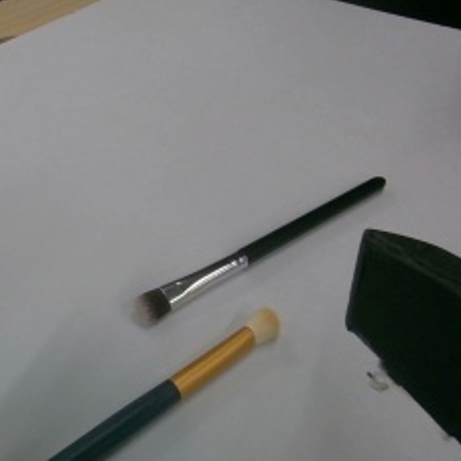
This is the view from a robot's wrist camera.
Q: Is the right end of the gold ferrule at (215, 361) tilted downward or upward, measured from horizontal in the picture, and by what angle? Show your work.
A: Ends: right (254, 334); left (177, 388)
Result: up by 35°
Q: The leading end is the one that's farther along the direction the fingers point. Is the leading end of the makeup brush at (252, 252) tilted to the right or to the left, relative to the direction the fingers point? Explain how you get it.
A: Ends: right (384, 179); left (139, 315)
Axis, left to right (right, down, forward): x=0.69, y=-0.38, z=0.62
Fingers: x=-0.28, y=-0.34, z=0.89
Result: right
